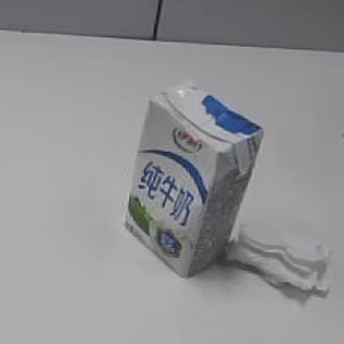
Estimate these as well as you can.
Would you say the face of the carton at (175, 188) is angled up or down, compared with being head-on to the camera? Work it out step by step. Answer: Normal (right, down, forward): (-0.70, 0.28, -0.66)
Result: down
